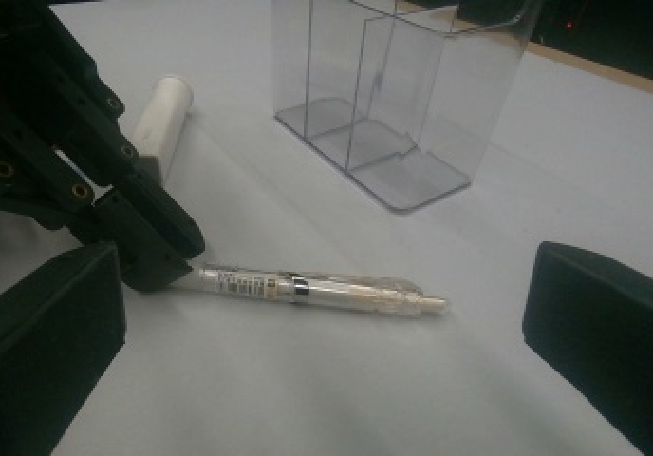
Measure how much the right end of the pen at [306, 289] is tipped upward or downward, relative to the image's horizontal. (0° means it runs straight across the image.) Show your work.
Ends: right [447, 304]; left [173, 275]
Result: 6 degrees down
